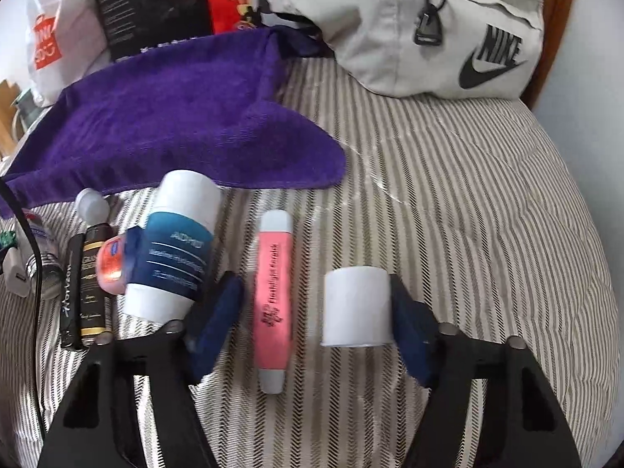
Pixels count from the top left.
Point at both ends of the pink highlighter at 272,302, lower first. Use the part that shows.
272,394 and 275,210
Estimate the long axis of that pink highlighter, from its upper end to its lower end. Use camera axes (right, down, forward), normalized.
(0.02, 0.91, -0.42)
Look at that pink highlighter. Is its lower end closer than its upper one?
Yes
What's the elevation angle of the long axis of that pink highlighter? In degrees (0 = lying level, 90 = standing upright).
4 degrees
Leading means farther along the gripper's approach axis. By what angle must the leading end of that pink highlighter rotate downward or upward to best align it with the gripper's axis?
Turn it 45 degrees down
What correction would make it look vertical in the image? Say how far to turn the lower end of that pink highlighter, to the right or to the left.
Turn it 1 degree right
